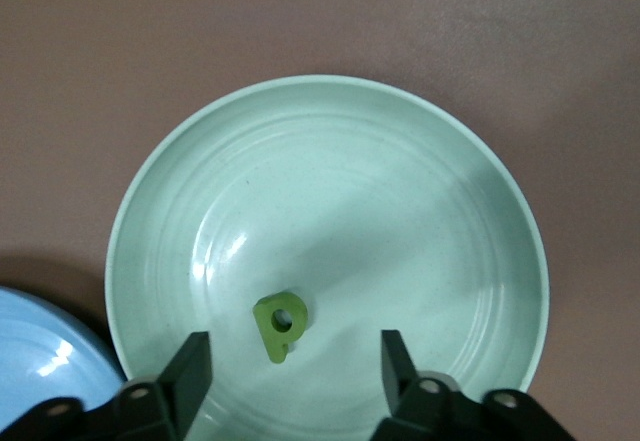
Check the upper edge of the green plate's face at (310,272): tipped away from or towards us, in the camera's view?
Towards us.
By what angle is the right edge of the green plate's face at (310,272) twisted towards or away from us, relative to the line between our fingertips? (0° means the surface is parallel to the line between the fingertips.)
5 deg towards us.
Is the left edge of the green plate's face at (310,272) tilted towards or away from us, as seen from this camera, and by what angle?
6 deg away from us.
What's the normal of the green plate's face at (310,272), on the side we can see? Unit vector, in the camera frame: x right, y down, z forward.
x=-0.08, y=0.14, z=-0.99
